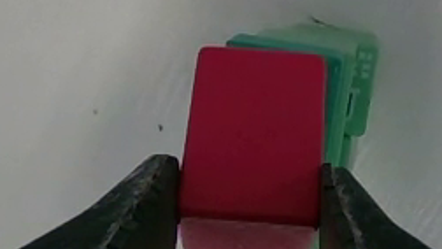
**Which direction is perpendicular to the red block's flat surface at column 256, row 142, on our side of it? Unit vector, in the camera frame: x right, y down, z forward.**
x=-0.02, y=-0.40, z=-0.92

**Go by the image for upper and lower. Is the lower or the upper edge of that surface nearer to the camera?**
The lower edge

